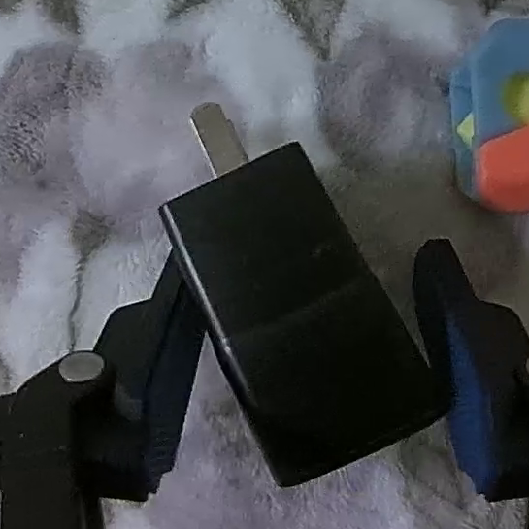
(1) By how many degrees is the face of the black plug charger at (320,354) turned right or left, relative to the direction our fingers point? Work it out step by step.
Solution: Normal (right, down, forward): x=-0.09, y=-0.06, z=-0.99
Fingers: x=0.05, y=-0.51, z=0.86
Result: 2° left
